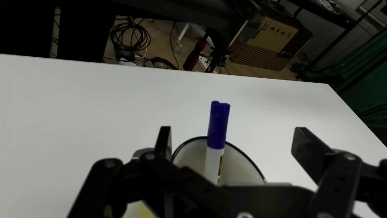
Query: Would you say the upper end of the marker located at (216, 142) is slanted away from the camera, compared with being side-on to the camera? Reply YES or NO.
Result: NO
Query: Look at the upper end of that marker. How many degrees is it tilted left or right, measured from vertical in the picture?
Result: Right by 7°
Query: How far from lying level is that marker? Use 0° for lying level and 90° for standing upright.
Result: 52°
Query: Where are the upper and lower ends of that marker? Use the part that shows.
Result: (221, 101) and (211, 184)
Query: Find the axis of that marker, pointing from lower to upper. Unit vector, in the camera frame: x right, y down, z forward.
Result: (0.09, -0.97, -0.21)
